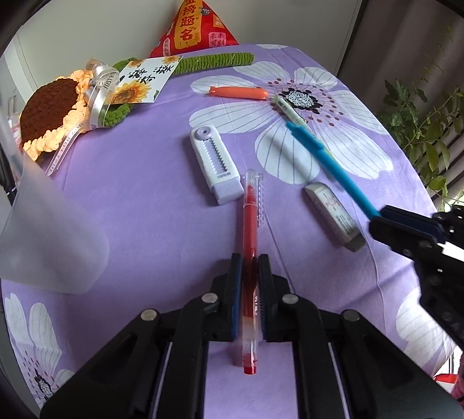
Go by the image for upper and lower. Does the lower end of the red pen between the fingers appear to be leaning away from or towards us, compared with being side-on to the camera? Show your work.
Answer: Ends: lower (248, 374); upper (251, 169)
Axis, upper to lower (right, down, forward): (-0.05, 0.90, -0.42)
Result: towards us
